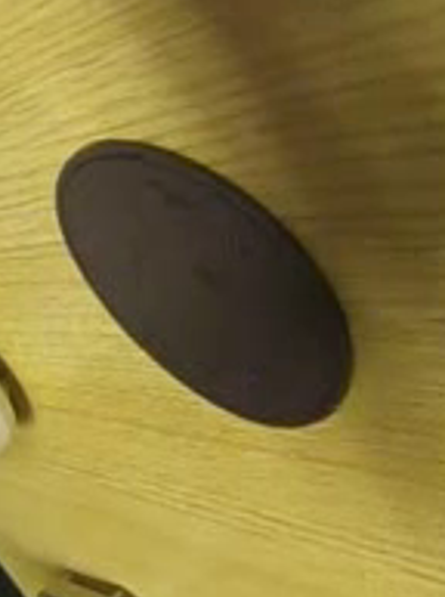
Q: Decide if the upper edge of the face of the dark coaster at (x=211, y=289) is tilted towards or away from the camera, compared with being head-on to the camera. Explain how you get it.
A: Normal (right, down, forward): [-0.51, 0.61, -0.60]
Result: Towards.
